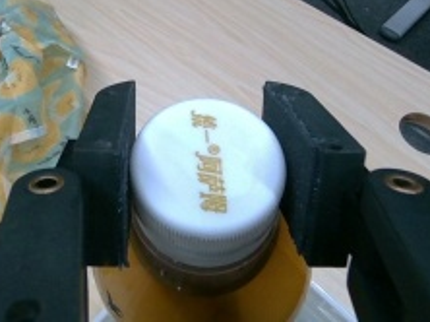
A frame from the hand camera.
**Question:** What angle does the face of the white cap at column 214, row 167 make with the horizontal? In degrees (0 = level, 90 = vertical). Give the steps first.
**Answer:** Normal (right, down, forward): [0.09, -0.55, -0.83]
Up: [0.12, -0.47, -0.87]
Result: 5 degrees.

